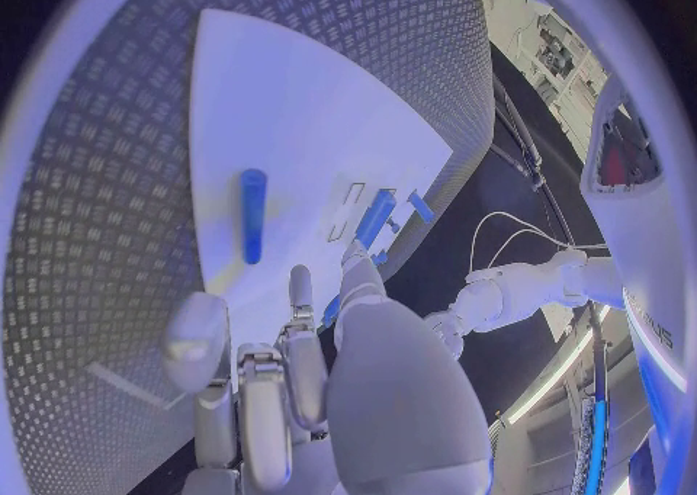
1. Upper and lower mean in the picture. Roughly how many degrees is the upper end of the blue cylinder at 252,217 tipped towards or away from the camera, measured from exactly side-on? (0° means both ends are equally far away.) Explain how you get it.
Ends: upper 254,169; lower 252,264
Axis, lower to upper (right, down, forward): (0.37, -0.69, -0.62)
Result: Towards by 40°.
